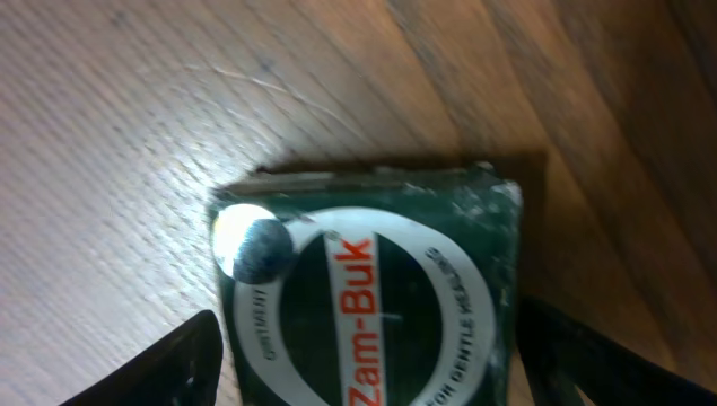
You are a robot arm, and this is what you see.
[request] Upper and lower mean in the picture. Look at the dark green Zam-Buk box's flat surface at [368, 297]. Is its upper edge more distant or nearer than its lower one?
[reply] nearer
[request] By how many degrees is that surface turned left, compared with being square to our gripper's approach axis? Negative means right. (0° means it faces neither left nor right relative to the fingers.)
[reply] 4
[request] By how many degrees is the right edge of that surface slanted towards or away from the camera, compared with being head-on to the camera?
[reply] towards the camera by 3 deg
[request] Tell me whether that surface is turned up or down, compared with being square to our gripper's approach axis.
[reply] up
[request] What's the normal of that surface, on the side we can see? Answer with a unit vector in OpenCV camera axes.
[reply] x=-0.07, y=0.23, z=-0.97
